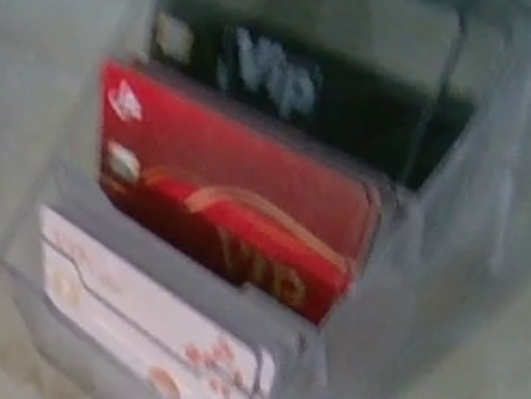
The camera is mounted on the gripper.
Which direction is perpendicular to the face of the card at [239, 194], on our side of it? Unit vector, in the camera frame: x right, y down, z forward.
[-0.66, 0.28, -0.70]

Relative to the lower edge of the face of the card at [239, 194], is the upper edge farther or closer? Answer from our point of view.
Closer

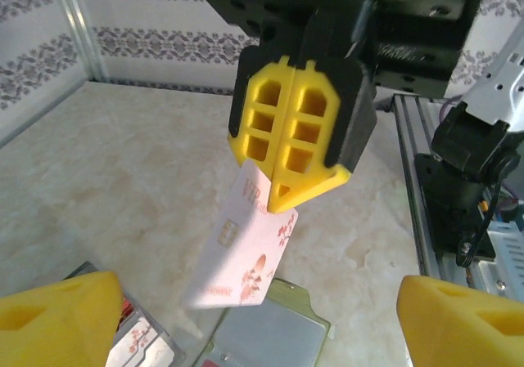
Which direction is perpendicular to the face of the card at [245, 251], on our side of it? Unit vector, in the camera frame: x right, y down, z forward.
[0.86, 0.30, -0.42]

